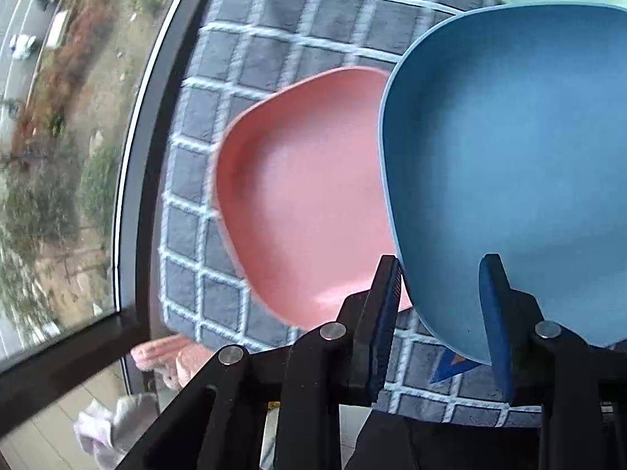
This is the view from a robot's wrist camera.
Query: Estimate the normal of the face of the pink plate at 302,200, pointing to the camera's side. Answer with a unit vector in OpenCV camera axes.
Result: [-0.30, 0.17, -0.94]
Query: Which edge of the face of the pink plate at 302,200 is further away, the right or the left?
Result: left
